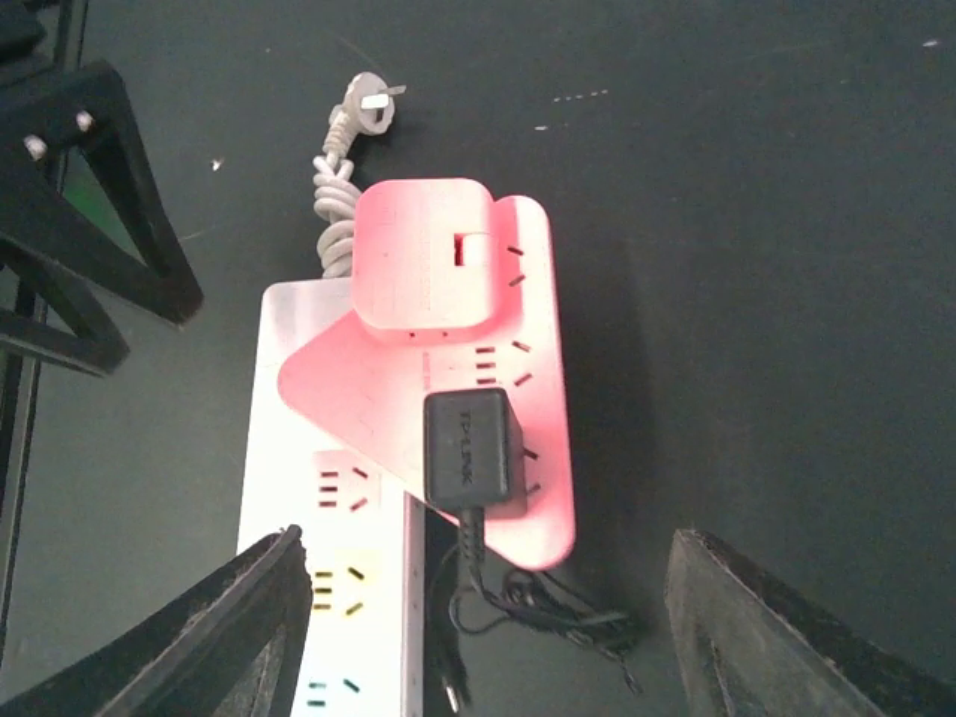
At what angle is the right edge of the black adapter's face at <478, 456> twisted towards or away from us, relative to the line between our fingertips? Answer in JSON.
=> {"direction": "towards", "degrees": 9}
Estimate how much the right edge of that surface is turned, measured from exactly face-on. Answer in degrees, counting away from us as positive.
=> -10
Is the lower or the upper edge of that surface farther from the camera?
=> Upper
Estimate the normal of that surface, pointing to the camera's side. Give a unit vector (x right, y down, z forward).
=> (-0.17, -0.34, -0.93)
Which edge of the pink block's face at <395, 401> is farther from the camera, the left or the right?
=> Left
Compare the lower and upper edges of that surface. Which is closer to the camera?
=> Lower
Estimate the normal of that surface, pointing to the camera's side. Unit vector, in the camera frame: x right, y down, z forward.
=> (-0.15, -0.32, -0.94)
